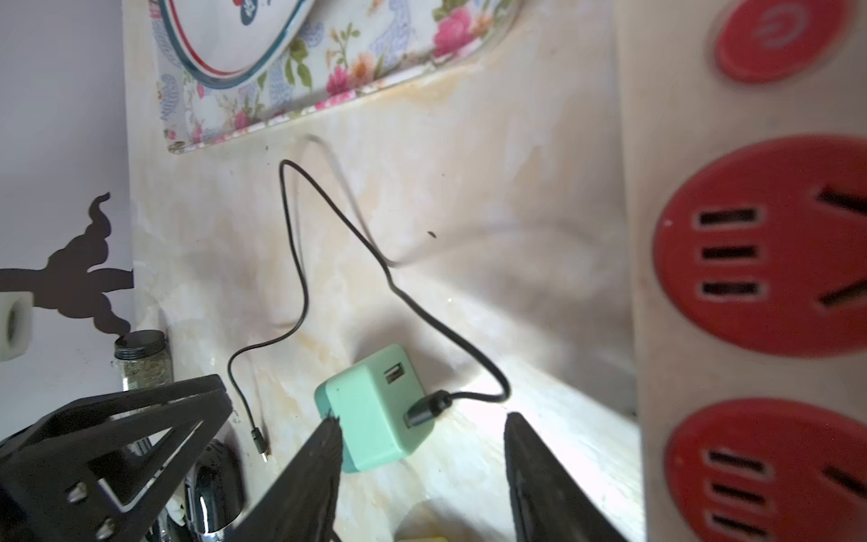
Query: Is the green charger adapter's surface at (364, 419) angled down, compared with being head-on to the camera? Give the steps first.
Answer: Normal (right, down, forward): [-0.49, 0.10, -0.86]
Result: Yes
